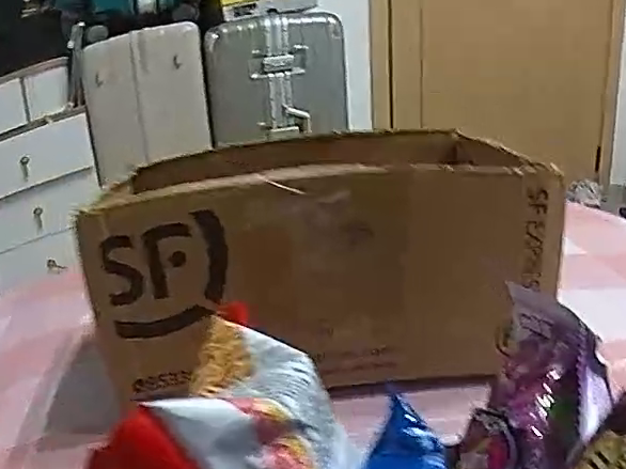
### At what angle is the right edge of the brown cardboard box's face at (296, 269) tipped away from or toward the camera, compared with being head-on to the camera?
away by 5 degrees

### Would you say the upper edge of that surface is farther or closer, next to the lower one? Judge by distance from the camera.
closer

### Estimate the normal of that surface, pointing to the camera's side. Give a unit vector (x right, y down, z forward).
[0.11, 0.26, -0.96]

